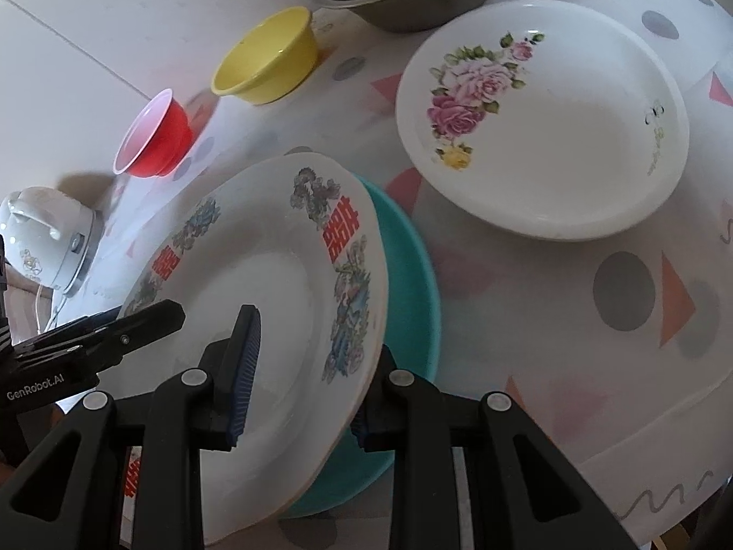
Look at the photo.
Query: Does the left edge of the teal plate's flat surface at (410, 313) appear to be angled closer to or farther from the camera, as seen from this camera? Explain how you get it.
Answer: Normal (right, down, forward): x=-0.64, y=-0.24, z=-0.73
Result: Farther
